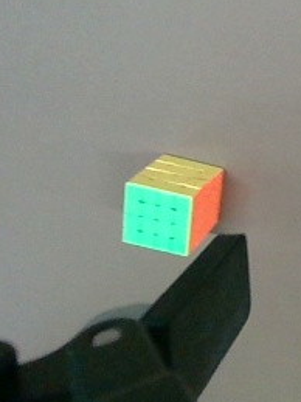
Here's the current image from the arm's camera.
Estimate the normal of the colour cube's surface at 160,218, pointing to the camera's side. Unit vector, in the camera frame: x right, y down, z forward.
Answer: [-0.48, 0.45, -0.76]
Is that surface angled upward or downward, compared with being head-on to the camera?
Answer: down
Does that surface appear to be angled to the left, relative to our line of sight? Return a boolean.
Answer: true
